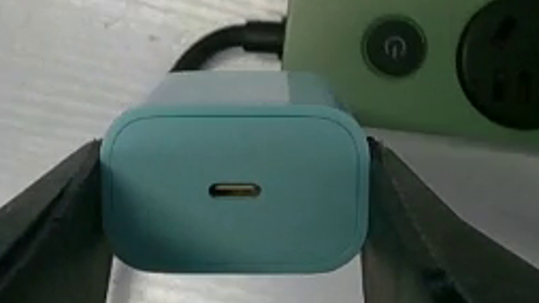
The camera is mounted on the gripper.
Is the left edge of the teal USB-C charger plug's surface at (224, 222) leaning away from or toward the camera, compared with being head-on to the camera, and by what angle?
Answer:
Away by 5 degrees
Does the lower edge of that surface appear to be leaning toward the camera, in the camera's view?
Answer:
Nope
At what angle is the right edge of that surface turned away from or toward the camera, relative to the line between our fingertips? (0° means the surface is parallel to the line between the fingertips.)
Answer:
Toward by 1 degree
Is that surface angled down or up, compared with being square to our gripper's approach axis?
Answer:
Up
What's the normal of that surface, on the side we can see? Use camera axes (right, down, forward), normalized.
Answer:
x=-0.03, y=0.23, z=-0.97
